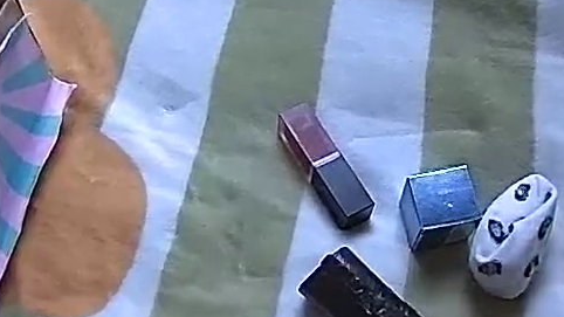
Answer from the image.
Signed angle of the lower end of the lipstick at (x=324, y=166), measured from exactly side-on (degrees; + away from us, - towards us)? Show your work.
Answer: Ends: lower (x=362, y=223); upper (x=286, y=108)
Axis, upper to lower (right, down, forward): (0.48, 0.77, -0.42)
Result: -23
